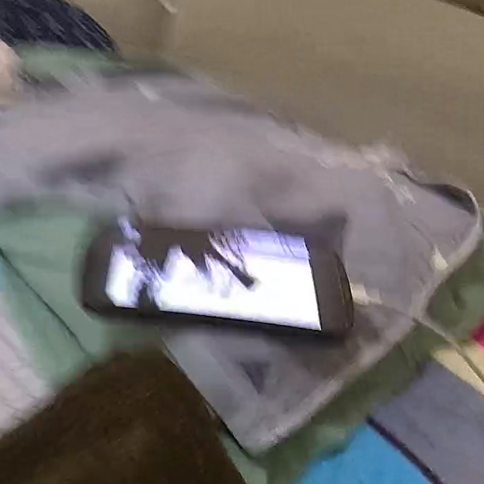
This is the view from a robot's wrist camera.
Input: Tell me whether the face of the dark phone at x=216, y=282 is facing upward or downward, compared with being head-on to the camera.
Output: Up
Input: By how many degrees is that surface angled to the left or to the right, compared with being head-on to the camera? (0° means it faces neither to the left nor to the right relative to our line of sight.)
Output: Right by 8 degrees
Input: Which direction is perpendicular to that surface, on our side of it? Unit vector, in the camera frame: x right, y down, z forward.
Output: x=0.13, y=-0.76, z=-0.64
